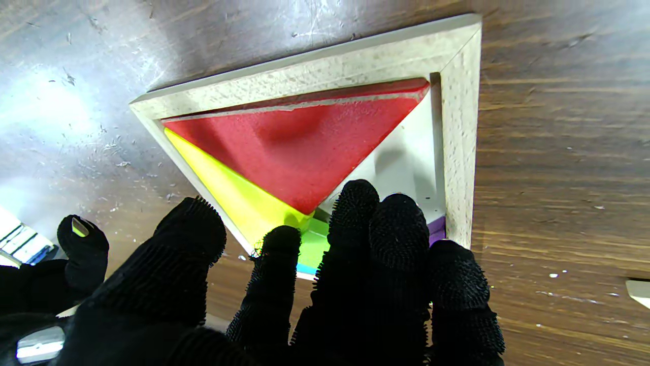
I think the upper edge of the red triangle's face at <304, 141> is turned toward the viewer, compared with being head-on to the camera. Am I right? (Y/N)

Y

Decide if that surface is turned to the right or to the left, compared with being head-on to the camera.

Left

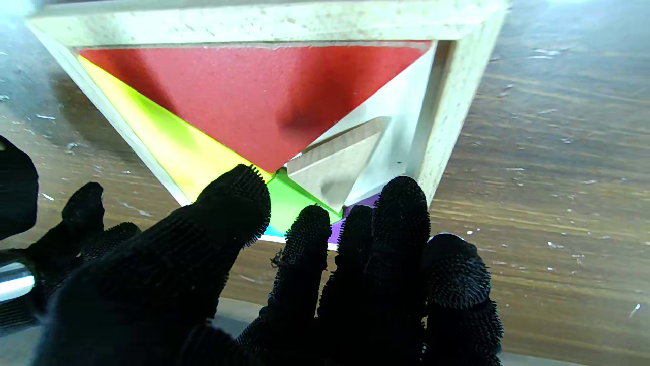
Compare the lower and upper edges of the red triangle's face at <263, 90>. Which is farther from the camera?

Lower

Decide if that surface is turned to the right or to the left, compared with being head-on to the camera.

Left

